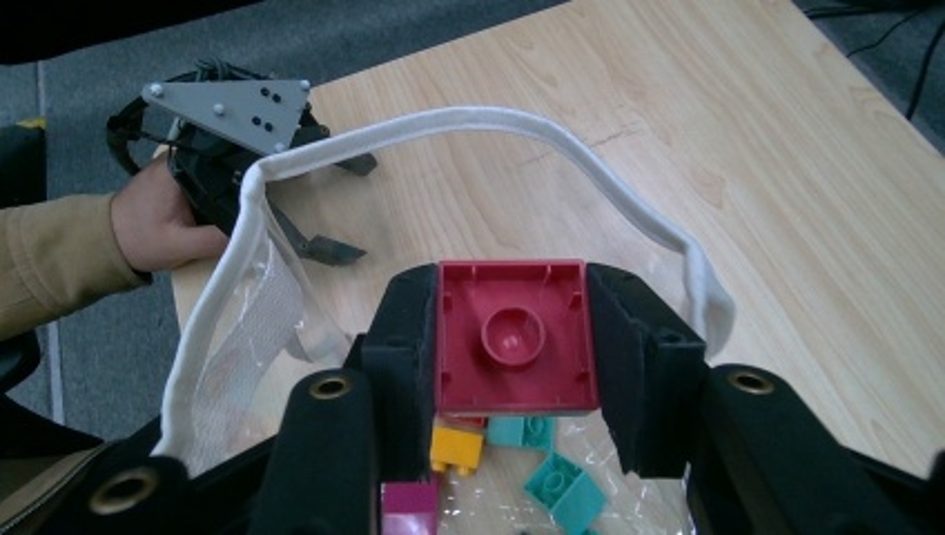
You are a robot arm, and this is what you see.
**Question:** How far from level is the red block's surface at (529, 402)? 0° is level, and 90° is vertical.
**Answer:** 2 deg

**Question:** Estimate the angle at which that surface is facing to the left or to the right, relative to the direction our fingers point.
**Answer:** left by 1 deg

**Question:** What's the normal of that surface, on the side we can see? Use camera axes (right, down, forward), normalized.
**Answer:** (-0.01, -0.38, -0.93)

